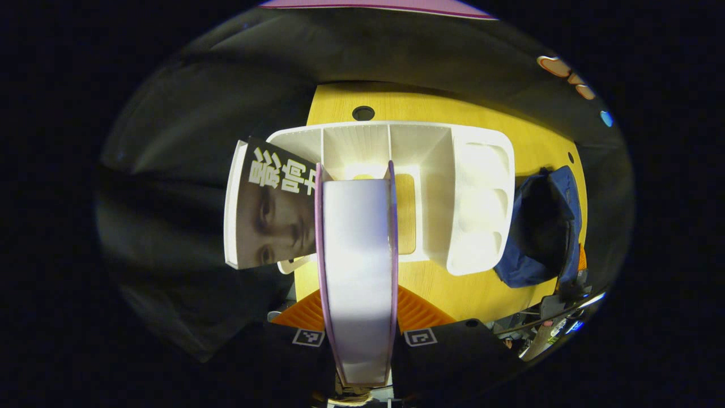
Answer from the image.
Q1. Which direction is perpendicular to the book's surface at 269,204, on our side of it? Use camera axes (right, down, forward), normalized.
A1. x=0.94, y=0.00, z=-0.34

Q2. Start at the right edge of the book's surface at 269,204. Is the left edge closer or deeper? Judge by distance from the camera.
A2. Closer.

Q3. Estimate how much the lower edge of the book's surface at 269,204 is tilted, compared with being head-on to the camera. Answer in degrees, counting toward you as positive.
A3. 0

